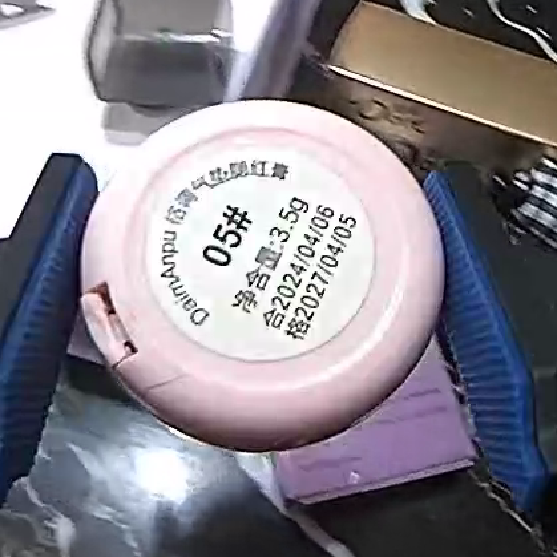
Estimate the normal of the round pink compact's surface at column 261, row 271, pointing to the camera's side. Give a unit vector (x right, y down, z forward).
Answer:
x=0.06, y=-0.27, z=-0.96
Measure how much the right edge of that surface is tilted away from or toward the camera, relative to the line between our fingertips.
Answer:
1 deg away
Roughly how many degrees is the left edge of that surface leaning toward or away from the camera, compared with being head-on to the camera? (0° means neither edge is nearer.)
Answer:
2 deg toward
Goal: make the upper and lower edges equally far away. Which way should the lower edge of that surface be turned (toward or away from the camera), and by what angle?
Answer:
turn it 16 deg away from the camera
